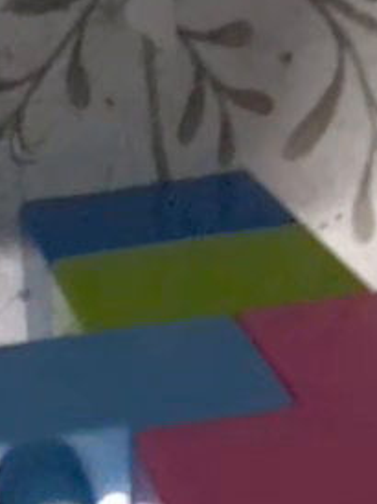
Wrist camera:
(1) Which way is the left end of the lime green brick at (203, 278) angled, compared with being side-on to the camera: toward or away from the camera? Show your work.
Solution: Ends: left (54, 298); right (361, 256)
Axis, right to left (right, down, forward): (-0.97, 0.12, -0.21)
Result: Toward the camera.
